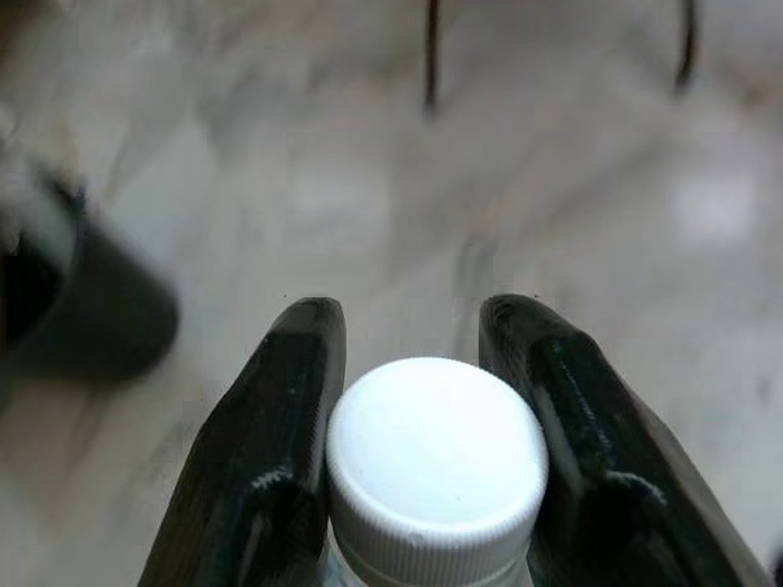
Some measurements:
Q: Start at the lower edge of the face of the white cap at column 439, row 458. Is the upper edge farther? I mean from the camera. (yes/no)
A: Yes.
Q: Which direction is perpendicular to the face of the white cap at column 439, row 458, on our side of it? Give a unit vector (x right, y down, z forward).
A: x=-0.03, y=-0.73, z=-0.68
